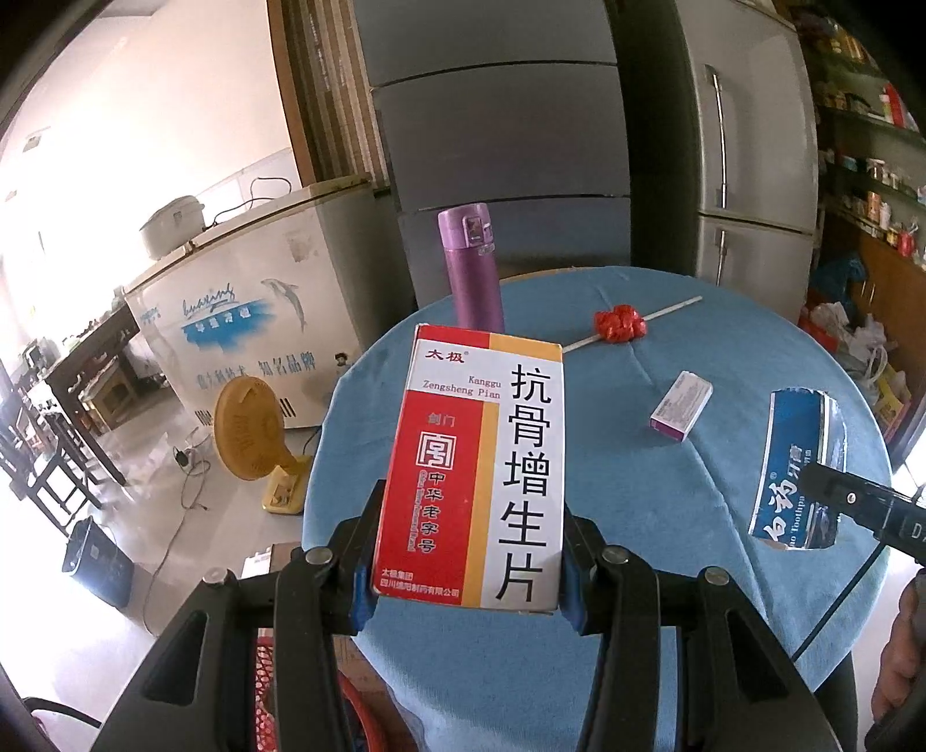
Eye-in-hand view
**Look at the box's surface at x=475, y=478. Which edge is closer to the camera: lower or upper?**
Lower.

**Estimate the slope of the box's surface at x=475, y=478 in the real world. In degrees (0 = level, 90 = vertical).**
28 degrees.

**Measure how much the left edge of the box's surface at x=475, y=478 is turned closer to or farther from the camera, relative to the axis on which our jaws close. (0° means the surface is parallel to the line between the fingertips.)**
Closer by 4 degrees.

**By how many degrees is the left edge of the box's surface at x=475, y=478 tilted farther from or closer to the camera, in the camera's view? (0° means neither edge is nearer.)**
Closer by 8 degrees.

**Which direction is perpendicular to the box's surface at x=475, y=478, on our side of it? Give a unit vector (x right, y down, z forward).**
(0.10, -0.50, -0.86)

